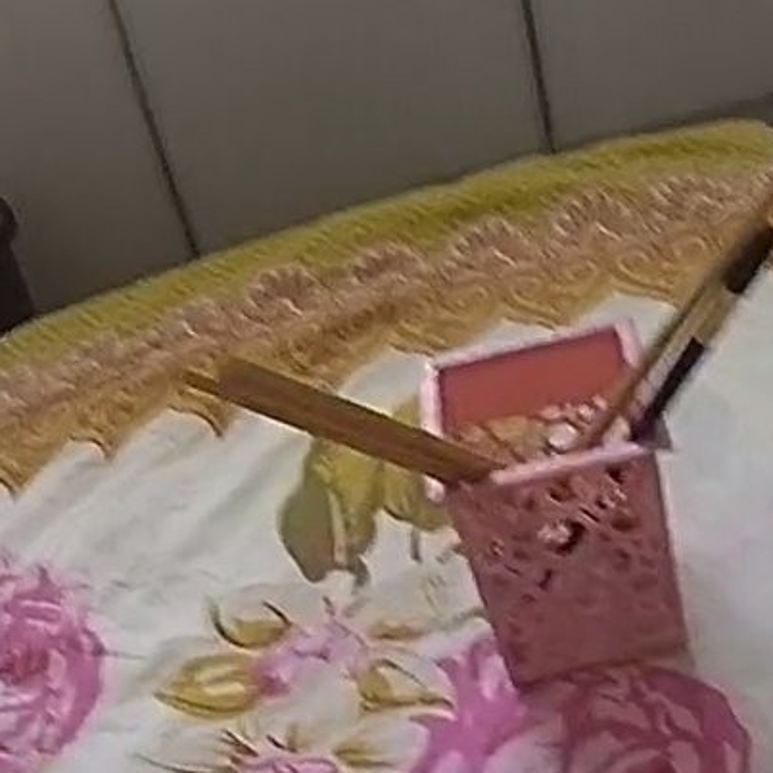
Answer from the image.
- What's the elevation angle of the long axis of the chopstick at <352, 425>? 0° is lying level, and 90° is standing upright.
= 51 deg.
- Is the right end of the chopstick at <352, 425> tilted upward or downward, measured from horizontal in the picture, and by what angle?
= Down by 21 deg.
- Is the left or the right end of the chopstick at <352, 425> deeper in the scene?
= Right.
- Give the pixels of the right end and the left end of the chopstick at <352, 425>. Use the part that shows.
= <491, 478> and <214, 372>
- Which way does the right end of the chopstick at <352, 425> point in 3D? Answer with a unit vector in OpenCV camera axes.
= (0.61, 0.27, 0.75)
